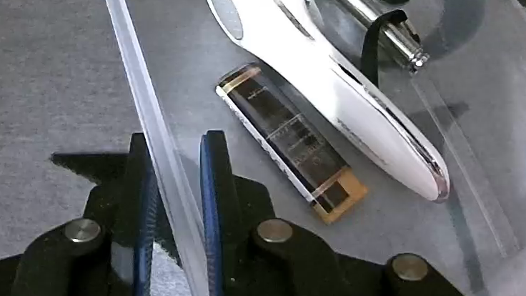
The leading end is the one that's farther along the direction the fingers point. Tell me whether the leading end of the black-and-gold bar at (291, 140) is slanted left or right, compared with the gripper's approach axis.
Left

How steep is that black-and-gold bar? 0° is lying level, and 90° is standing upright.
2 deg

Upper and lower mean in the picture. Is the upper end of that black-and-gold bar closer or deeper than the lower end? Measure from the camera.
Deeper

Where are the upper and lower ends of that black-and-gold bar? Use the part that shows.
(230, 71) and (351, 208)

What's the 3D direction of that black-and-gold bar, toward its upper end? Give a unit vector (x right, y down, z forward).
[-0.64, -0.75, 0.18]

